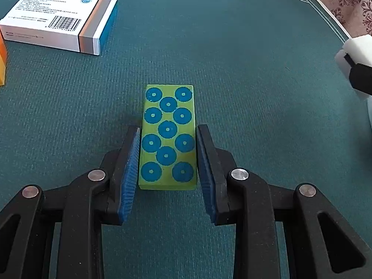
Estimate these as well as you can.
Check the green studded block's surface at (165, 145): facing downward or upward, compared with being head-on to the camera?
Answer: Upward.
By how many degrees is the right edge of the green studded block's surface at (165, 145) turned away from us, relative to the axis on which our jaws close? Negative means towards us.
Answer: 0
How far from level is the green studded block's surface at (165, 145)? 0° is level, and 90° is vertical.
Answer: 13 degrees.
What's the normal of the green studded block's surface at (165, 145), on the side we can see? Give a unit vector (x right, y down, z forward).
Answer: [0.07, -0.32, -0.94]
